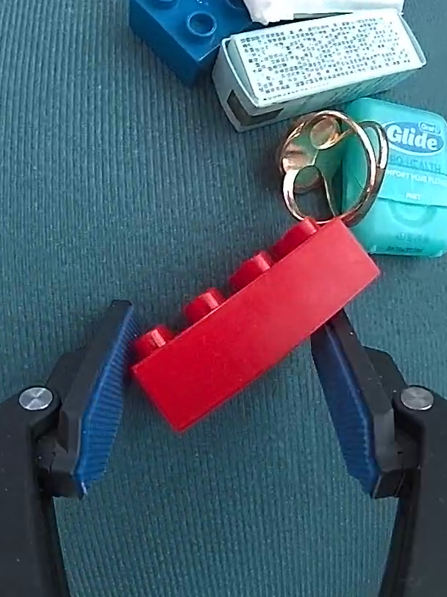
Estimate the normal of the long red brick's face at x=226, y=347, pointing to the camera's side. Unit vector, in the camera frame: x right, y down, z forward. (0.10, 0.00, -1.00)
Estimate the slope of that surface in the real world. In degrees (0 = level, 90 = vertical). 5°
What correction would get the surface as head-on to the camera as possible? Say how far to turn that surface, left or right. Turn it left by 6°
